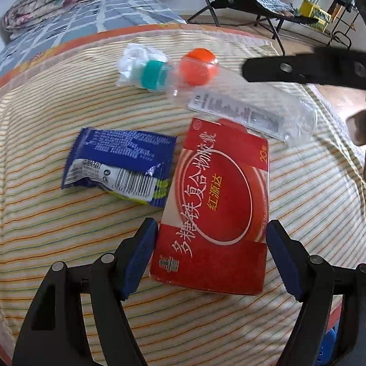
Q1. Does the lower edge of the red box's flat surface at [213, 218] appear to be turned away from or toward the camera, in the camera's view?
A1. Toward the camera.

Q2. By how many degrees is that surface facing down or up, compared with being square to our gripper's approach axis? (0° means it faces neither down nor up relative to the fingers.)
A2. Up by 43°.

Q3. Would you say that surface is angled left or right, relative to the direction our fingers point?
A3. Right.

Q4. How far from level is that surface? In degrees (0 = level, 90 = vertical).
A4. 1°.

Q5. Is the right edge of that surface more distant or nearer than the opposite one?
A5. More distant.

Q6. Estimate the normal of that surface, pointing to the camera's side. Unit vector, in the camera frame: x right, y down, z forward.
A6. (0.11, -0.40, -0.91)

